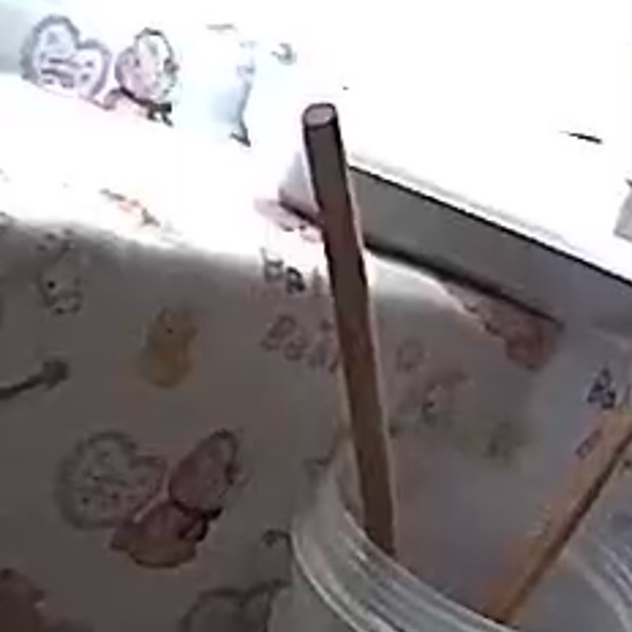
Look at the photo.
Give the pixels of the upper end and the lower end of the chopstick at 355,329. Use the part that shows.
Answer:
316,103 and 381,556
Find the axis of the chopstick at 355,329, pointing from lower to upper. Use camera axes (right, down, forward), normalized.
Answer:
x=-0.14, y=-0.73, z=-0.67
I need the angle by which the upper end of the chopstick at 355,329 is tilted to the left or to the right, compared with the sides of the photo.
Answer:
To the left by 8°
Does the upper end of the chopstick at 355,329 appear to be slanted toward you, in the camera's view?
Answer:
Yep
